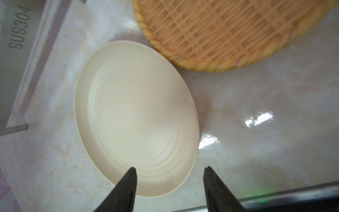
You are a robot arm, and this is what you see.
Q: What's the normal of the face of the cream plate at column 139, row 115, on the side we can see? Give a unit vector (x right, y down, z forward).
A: x=-0.36, y=0.19, z=-0.91
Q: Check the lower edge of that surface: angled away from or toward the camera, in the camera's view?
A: away
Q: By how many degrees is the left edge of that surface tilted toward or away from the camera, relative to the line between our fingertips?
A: 22 deg away
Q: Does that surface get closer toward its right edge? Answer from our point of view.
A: yes
